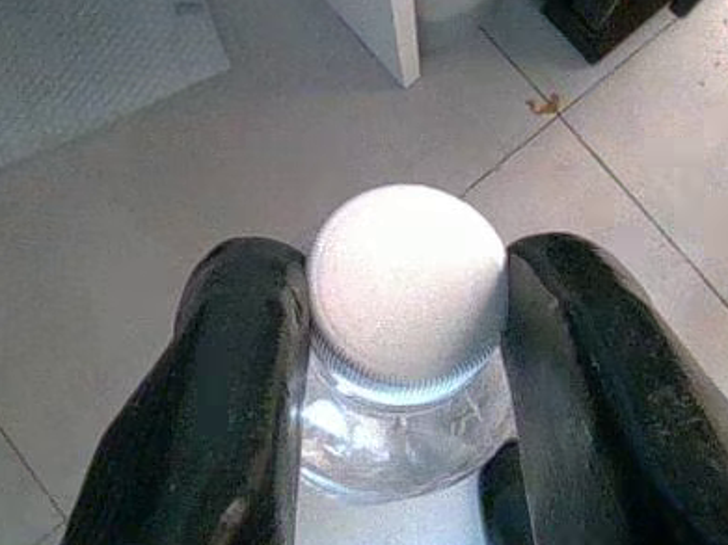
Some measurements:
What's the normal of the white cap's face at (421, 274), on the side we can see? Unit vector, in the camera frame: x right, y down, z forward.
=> [0.15, -0.29, -0.94]
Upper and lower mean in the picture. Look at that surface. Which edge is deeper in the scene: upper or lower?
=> the upper edge
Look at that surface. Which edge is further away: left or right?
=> the right edge
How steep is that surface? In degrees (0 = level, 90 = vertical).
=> 22 degrees
